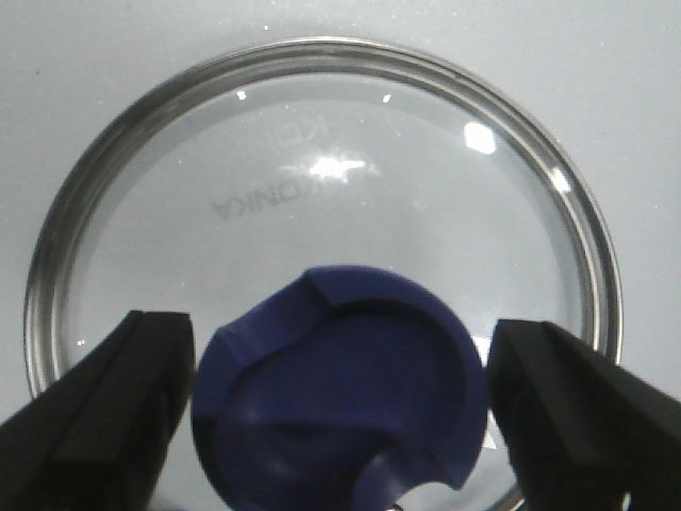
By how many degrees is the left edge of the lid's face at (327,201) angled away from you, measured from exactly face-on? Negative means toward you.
-1
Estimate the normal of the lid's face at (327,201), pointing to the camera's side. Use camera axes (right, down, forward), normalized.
[0.05, 0.14, -0.99]
